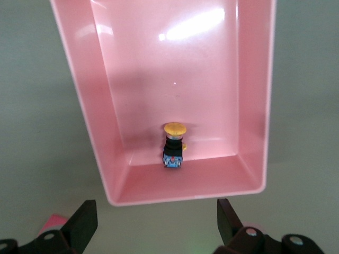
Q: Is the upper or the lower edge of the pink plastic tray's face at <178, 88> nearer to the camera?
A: upper
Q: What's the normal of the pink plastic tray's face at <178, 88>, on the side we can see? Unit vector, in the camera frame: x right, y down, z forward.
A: (-0.02, 0.39, -0.92)
